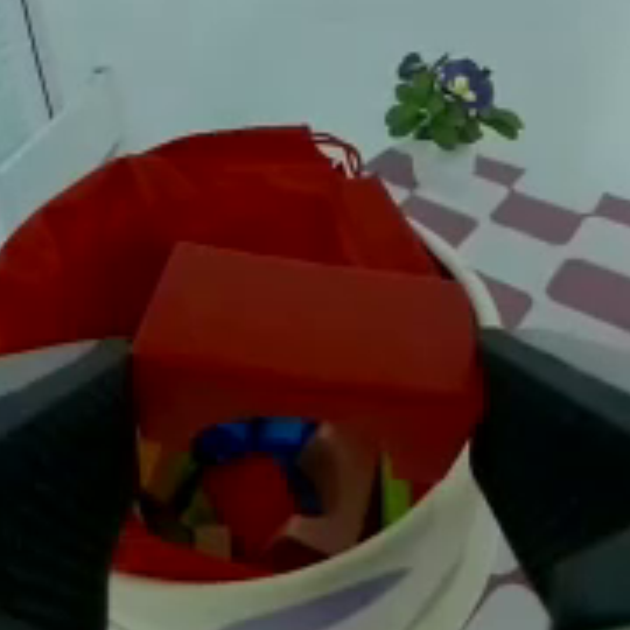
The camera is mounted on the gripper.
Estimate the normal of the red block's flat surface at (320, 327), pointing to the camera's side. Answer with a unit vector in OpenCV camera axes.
(0.09, -0.54, -0.83)

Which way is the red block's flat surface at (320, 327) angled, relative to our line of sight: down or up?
Up.

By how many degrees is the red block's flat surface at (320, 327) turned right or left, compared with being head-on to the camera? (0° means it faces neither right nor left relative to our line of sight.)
6 degrees right.

